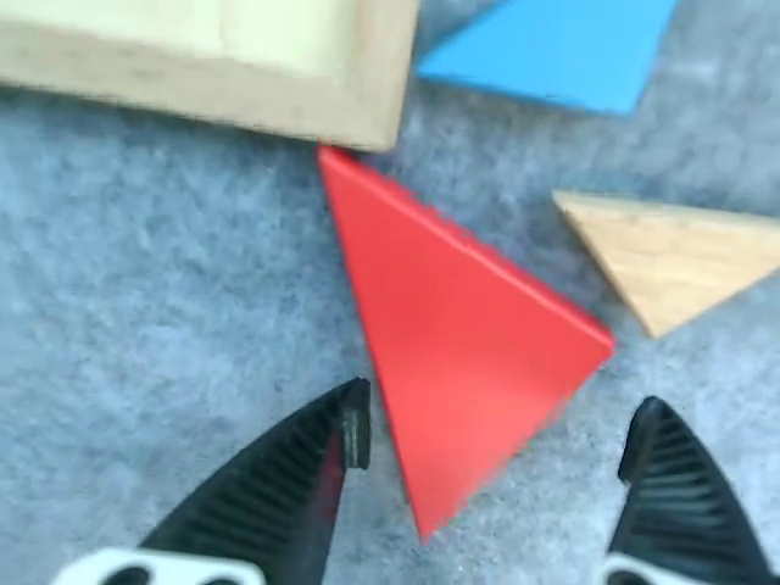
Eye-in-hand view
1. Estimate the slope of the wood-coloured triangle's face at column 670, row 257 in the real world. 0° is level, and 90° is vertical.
4 degrees
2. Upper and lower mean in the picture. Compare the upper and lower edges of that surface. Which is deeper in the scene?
lower
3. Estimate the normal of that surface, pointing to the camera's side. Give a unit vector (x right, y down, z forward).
[-0.07, 0.49, -0.87]
